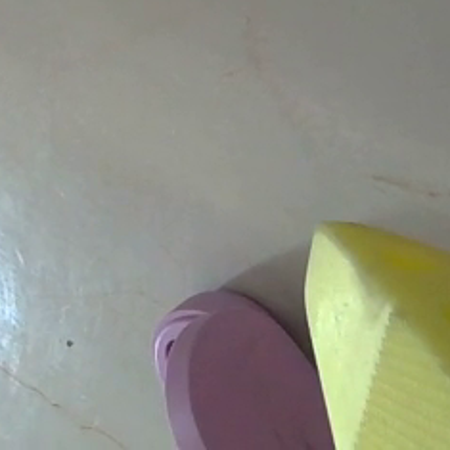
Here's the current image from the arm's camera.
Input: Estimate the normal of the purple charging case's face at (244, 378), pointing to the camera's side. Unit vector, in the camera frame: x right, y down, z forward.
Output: [0.53, -0.31, -0.79]
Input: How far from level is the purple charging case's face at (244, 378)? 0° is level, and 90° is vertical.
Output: 80°.
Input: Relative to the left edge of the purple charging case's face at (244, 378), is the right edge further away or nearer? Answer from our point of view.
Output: Further away.
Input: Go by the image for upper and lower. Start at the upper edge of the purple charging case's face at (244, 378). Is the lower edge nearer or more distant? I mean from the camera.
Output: Nearer.
